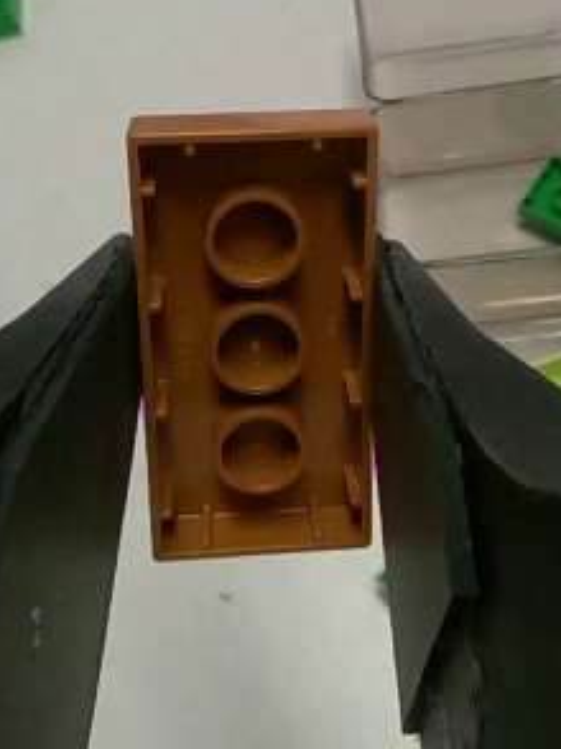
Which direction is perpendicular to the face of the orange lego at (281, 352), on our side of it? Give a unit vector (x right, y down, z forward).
(0.02, 0.47, -0.88)
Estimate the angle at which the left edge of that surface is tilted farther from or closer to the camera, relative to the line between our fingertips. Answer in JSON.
{"direction": "closer", "degrees": 3}
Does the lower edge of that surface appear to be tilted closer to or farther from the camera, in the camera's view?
Farther.
